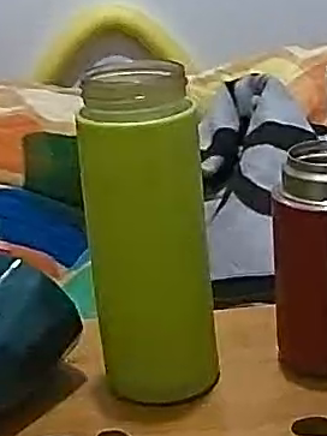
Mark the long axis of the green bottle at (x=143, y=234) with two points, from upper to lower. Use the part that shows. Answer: (x=127, y=62) and (x=163, y=404)
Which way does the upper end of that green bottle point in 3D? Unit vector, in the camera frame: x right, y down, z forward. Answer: (-0.08, -0.92, -0.38)
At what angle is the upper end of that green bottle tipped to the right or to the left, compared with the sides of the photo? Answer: Left by 6 degrees
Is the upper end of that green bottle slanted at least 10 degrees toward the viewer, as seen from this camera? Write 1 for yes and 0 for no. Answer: 1
